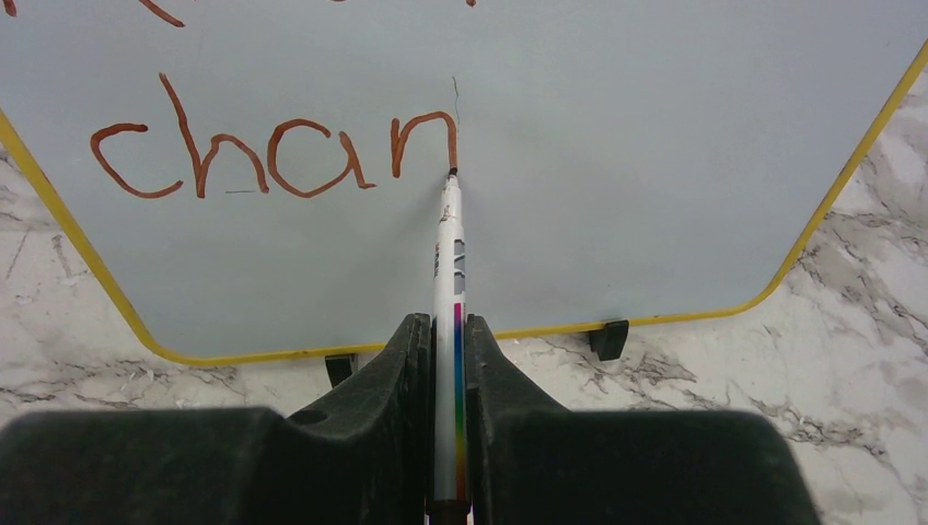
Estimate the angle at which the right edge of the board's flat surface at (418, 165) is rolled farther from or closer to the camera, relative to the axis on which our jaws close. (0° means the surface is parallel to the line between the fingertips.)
farther by 8°

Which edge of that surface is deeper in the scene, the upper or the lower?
lower

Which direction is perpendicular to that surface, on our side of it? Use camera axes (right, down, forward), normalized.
(0.14, 0.66, -0.74)

